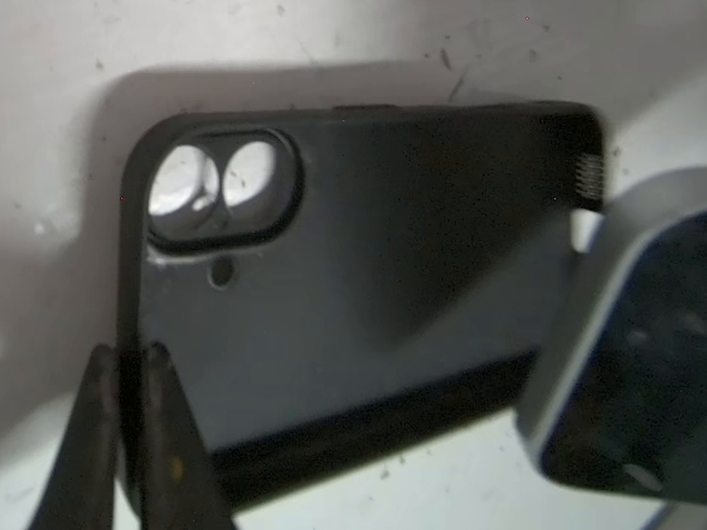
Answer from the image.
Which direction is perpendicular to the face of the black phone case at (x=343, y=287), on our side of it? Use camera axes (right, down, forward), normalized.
[0.68, 0.39, -0.62]
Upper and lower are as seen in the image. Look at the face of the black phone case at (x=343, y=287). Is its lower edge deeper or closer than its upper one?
deeper
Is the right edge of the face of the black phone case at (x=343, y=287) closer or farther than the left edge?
farther
